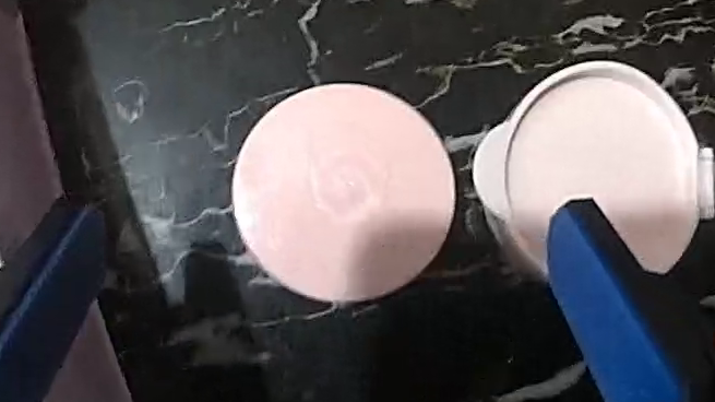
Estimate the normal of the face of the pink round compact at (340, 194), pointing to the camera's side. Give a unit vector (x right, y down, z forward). (0.11, -0.11, -0.99)
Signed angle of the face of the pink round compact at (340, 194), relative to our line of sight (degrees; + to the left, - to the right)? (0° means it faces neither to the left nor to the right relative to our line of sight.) -5
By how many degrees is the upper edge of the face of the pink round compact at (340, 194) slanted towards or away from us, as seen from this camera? away by 7°
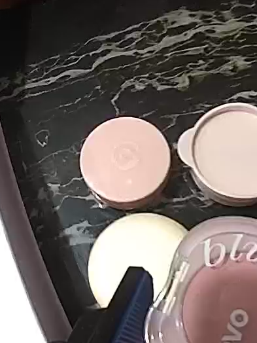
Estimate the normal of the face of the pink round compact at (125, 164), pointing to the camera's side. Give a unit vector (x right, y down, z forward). (-0.08, -0.35, -0.93)
